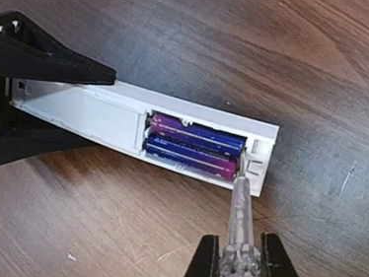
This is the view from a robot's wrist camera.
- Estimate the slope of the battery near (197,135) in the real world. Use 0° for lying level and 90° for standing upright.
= 7°
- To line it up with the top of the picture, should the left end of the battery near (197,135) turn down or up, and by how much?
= turn it 16° down
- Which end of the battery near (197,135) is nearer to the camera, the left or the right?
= right
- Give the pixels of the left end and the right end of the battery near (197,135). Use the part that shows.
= (150,122) and (244,148)
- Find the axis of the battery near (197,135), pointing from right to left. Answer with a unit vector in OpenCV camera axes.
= [-0.94, -0.27, 0.22]
